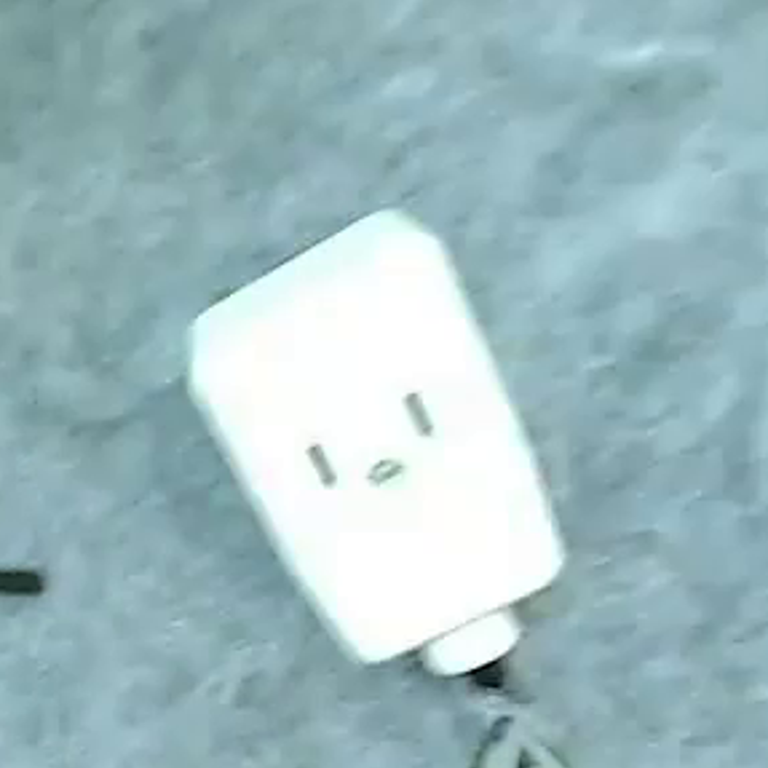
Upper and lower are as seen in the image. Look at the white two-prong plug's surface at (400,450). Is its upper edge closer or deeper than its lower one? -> Closer.
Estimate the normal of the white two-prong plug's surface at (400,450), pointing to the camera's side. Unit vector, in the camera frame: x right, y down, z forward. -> x=0.14, y=0.24, z=-0.96
